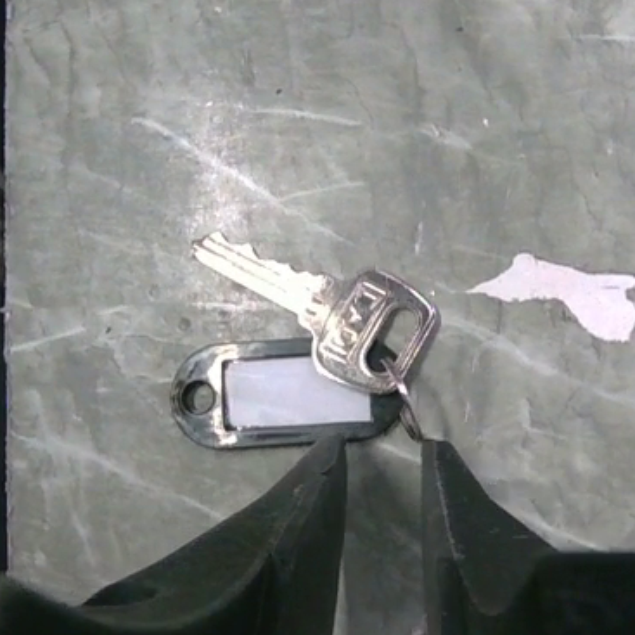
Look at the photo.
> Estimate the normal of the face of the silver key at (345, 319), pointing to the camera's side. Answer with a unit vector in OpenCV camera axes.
(-0.21, -0.10, -0.97)
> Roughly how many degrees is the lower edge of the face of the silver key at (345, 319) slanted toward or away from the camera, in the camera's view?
Toward by 6°
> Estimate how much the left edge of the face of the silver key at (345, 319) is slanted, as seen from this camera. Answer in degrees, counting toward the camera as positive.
-10
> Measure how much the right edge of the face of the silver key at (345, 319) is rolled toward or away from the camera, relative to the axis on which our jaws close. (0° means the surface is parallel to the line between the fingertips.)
Toward by 4°
